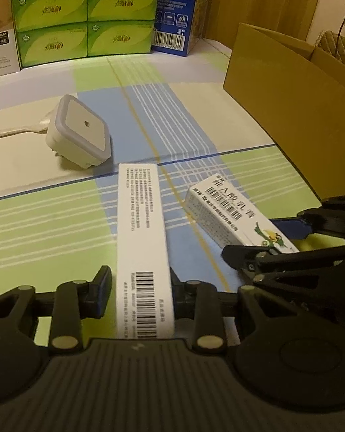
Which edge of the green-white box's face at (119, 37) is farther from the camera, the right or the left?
Right.
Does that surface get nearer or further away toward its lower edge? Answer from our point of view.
Further away.
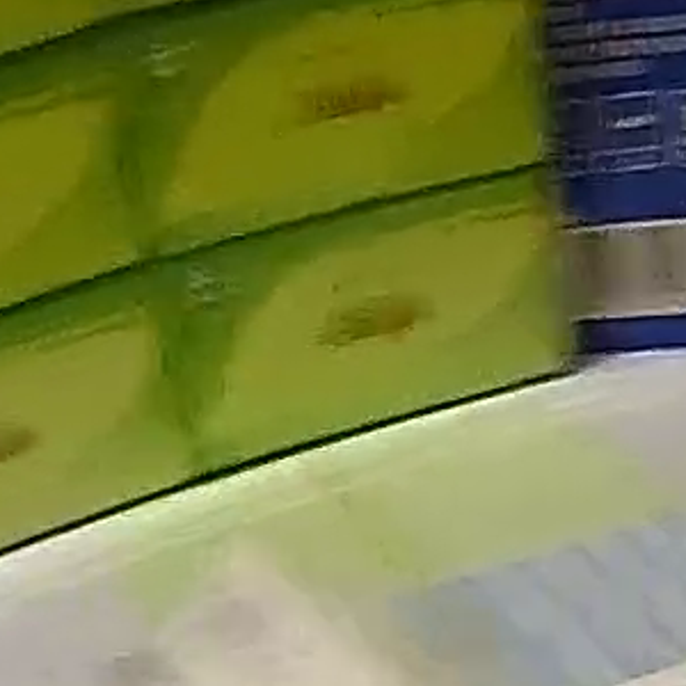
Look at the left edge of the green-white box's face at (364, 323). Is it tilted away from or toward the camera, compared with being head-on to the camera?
Toward.
